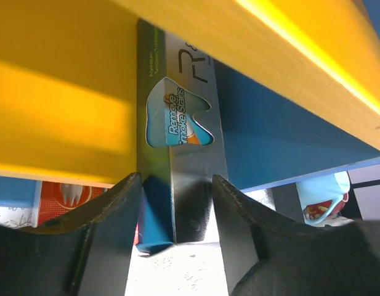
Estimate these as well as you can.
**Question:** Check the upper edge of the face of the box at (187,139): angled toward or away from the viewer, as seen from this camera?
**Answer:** Away from the viewer.

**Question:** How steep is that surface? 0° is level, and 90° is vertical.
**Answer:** 6 degrees.

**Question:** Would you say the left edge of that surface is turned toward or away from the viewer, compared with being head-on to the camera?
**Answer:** Toward the viewer.

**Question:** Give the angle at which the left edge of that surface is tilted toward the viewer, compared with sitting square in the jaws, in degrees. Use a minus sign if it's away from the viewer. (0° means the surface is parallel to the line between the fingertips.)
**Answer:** 31

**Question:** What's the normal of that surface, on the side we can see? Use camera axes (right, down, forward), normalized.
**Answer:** (0.55, -0.32, -0.77)

